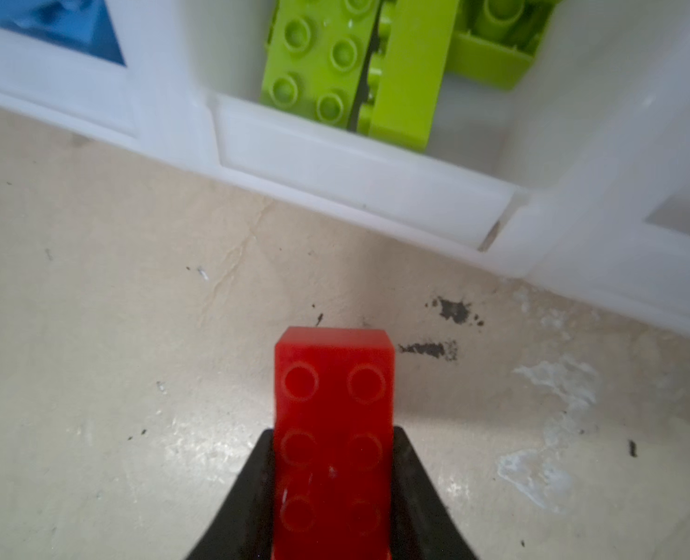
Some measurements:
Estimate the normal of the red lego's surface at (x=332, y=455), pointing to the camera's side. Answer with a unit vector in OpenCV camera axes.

[0.02, -0.02, -1.00]

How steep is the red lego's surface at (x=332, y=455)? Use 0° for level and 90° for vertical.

5°

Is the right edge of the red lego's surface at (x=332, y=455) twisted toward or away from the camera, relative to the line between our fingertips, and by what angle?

2° toward

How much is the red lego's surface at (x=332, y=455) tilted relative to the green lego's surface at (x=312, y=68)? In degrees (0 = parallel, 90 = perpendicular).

17°

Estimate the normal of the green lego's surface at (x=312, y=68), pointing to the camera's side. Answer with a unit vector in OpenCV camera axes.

[0.14, 0.24, -0.96]

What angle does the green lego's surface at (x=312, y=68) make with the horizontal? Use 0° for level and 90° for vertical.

17°

